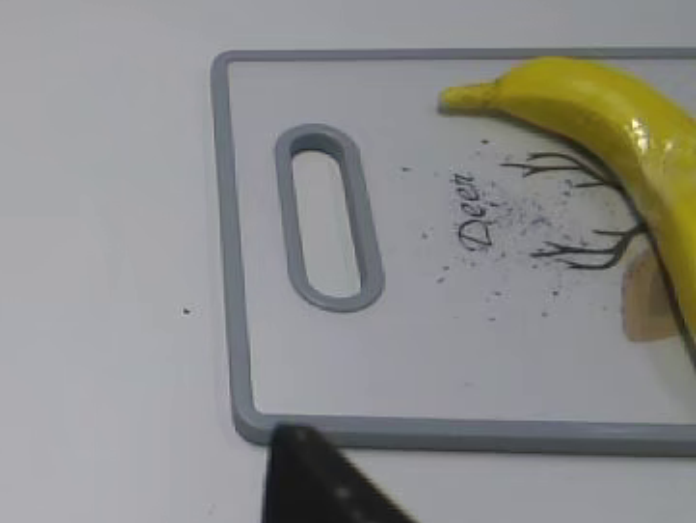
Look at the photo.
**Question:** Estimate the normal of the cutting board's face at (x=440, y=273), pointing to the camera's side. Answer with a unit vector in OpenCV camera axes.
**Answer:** x=0.16, y=-0.62, z=-0.77

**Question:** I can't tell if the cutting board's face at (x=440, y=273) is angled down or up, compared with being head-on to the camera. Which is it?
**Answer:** up

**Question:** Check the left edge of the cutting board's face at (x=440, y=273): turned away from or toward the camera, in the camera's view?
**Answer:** toward

